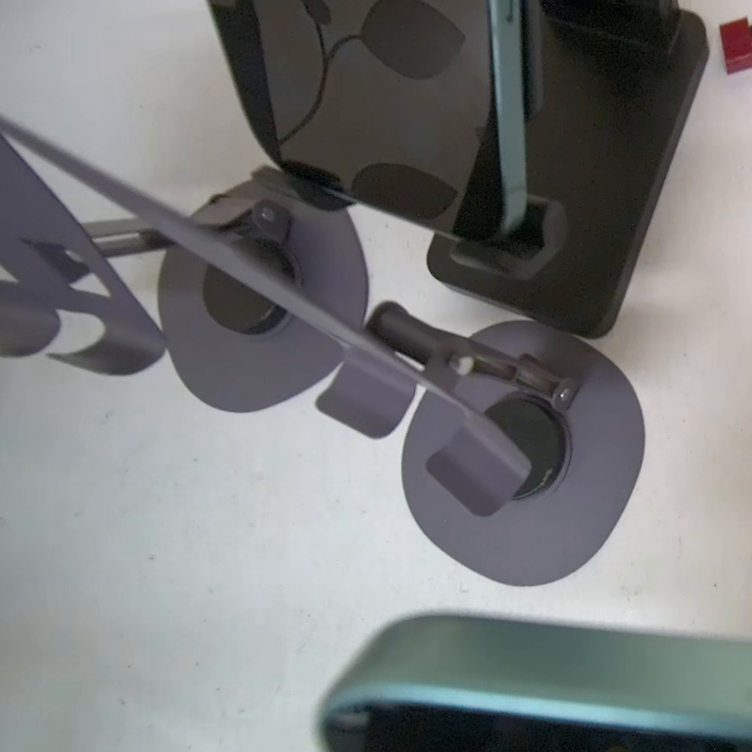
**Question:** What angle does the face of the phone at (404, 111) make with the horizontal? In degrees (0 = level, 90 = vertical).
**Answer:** 35°

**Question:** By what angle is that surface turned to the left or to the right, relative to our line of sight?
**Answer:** to the left by 37°

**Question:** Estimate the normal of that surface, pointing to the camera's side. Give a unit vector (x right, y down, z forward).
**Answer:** [-0.64, 0.38, -0.67]

